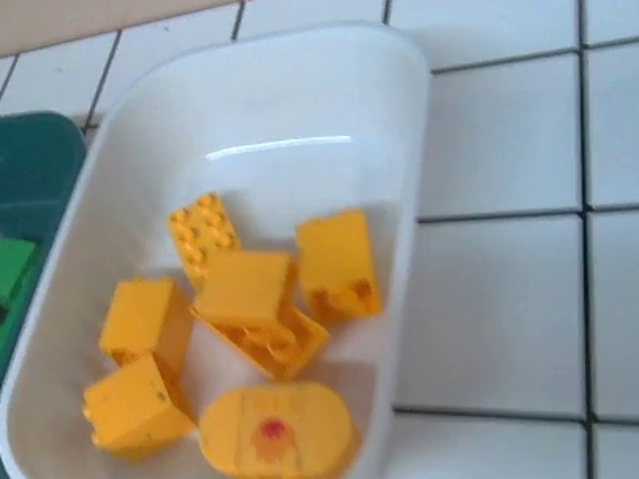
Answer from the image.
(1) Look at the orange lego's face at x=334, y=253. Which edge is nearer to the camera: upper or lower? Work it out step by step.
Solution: Normal (right, down, forward): (-0.19, -0.60, -0.78)
Result: The lower edge.
